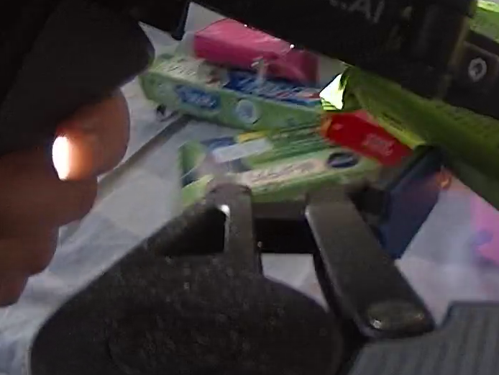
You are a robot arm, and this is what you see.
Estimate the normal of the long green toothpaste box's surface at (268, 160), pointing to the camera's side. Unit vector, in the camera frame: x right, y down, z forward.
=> x=-0.20, y=-0.83, z=-0.53
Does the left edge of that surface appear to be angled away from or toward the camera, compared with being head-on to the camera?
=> Away
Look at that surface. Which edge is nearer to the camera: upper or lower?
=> Lower
